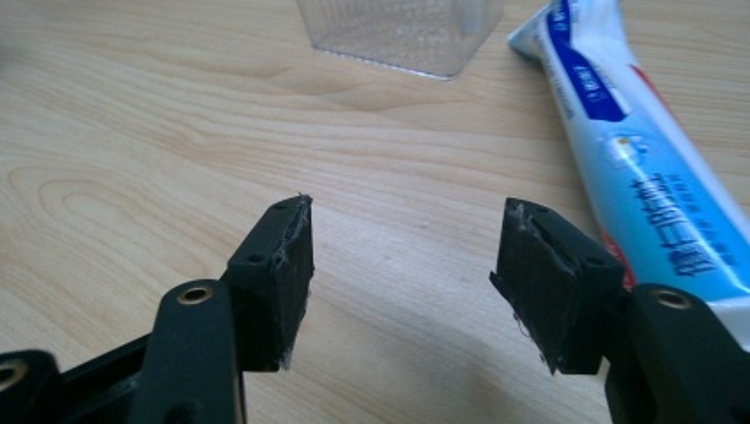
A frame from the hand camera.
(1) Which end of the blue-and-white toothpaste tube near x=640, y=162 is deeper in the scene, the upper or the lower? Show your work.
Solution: Ends: lower x=744, y=351; upper x=553, y=0
Axis, upper to lower (right, down, forward): (-0.03, 0.80, -0.60)
Result: upper
